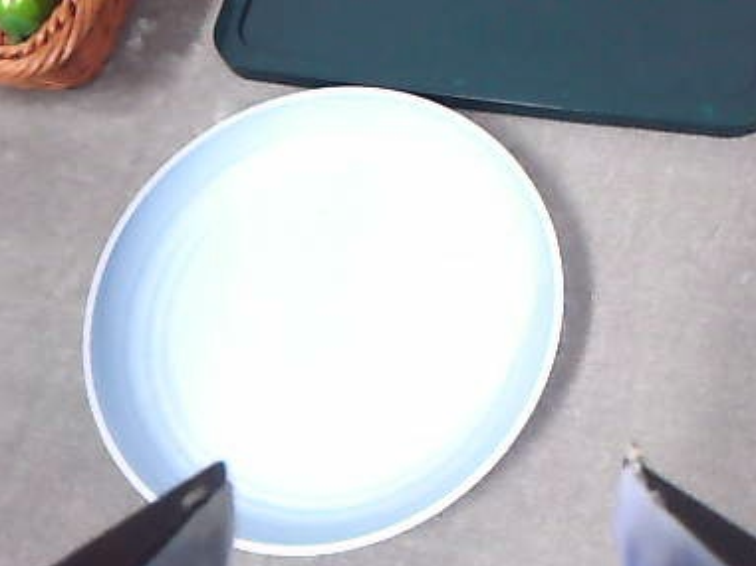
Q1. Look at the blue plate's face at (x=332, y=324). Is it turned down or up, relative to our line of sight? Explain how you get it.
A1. Normal (right, down, forward): x=-0.24, y=-0.37, z=-0.90
Result: up

